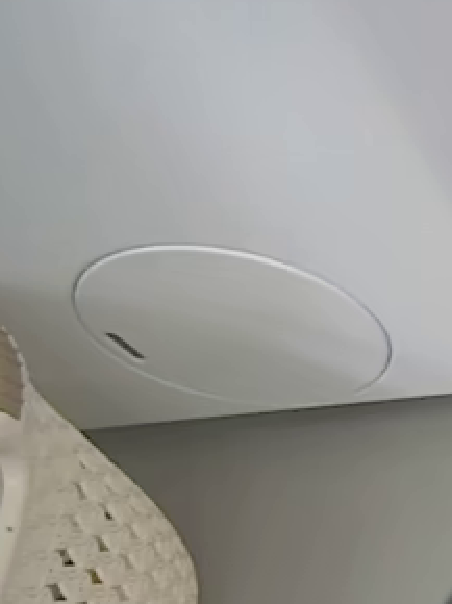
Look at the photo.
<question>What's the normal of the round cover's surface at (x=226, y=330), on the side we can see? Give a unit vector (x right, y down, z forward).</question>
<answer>(-0.23, 0.83, -0.51)</answer>
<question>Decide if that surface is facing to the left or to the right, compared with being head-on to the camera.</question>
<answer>To the left</answer>
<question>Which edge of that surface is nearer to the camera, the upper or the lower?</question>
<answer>The upper edge</answer>
